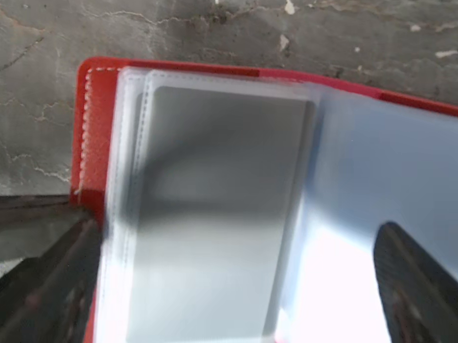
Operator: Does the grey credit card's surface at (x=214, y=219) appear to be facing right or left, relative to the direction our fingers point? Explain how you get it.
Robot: Normal (right, down, forward): x=0.16, y=0.47, z=-0.87
Fingers: x=0.01, y=-0.72, z=0.70
Result: Right
